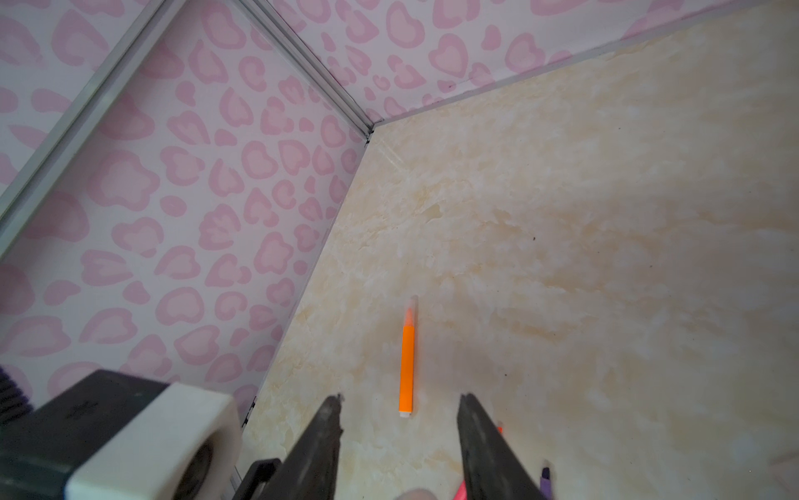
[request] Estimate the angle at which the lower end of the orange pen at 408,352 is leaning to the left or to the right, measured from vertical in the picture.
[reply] 3 degrees left
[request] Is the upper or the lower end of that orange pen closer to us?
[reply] lower
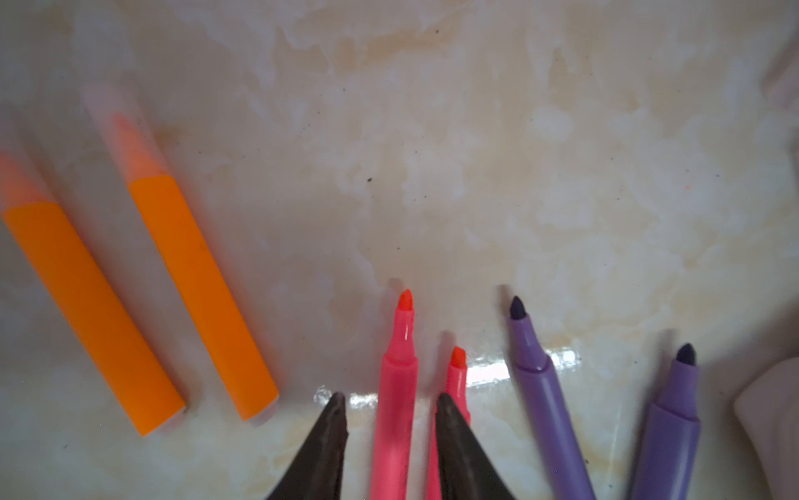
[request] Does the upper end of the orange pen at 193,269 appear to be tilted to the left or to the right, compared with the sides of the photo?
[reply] left
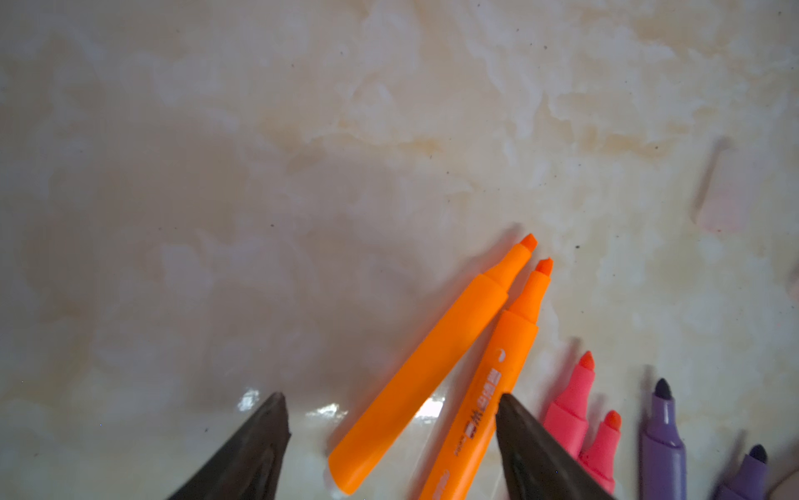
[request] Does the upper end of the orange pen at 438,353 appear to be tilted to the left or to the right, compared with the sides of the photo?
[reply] right
